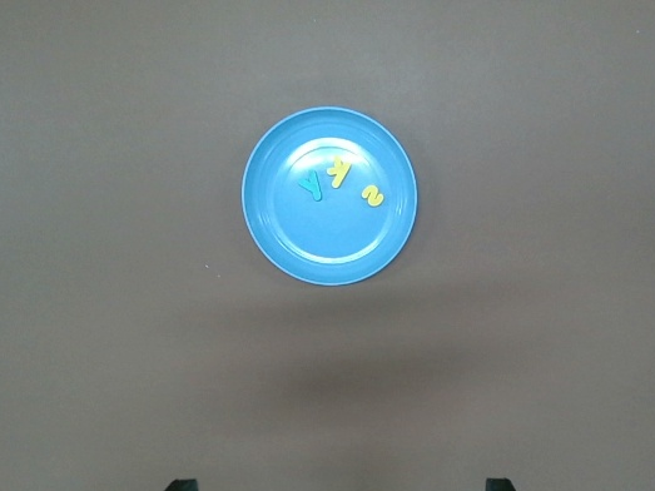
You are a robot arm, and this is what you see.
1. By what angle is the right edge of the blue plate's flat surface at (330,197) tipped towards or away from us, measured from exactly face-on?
4° towards
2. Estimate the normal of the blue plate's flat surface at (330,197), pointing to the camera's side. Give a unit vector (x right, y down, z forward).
(-0.07, 0.12, -0.99)
